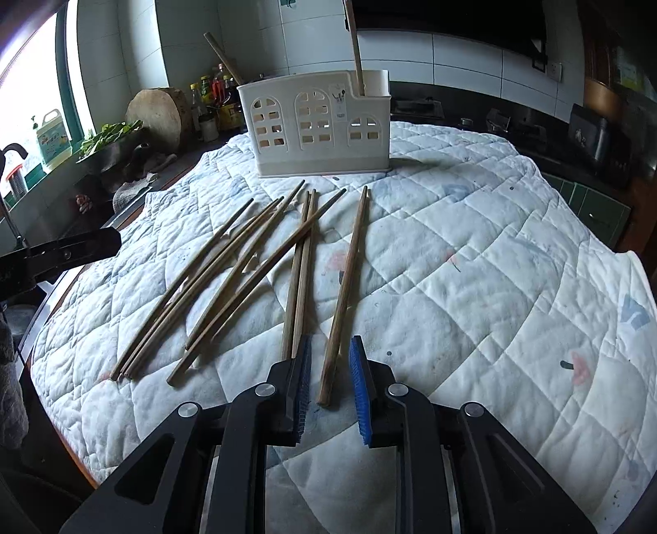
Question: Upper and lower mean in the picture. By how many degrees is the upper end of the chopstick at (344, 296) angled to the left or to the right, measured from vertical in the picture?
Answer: 12° to the right

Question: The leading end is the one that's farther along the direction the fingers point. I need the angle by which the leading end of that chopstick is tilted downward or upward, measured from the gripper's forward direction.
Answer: 33° upward

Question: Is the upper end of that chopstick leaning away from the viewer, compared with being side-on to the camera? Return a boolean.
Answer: true

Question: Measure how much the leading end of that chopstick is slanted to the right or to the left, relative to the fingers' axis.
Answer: 14° to the right

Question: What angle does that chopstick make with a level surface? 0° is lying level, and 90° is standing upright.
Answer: 0°

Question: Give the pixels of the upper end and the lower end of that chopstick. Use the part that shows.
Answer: (365, 186) and (320, 405)

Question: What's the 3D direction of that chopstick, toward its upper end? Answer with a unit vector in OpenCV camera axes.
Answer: x=0.20, y=-0.69, z=0.70

